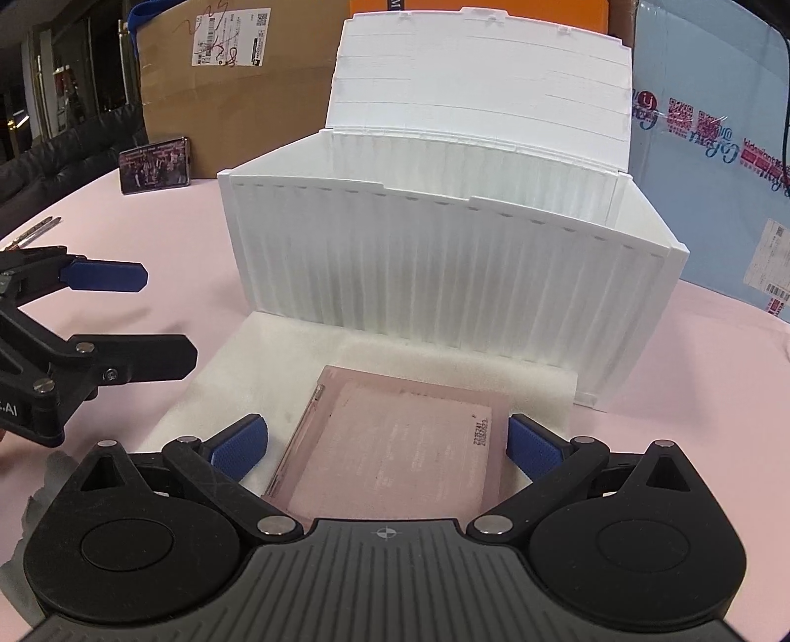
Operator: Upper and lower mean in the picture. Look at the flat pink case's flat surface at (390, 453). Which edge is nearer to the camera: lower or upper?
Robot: Lower.
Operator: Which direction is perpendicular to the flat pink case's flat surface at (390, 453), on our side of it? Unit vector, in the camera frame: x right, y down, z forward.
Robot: x=-0.07, y=-0.71, z=-0.70
